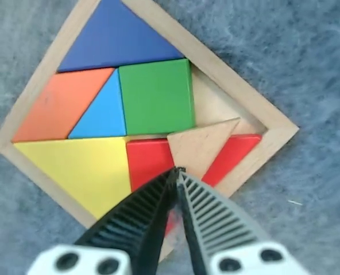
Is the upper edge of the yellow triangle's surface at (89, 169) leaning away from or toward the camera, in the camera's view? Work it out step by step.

Normal (right, down, forward): x=-0.23, y=0.25, z=-0.94
Result: toward the camera

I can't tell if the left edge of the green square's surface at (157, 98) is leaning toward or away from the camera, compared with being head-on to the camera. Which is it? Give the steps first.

Normal (right, down, forward): x=-0.24, y=0.17, z=-0.96
Result: away from the camera

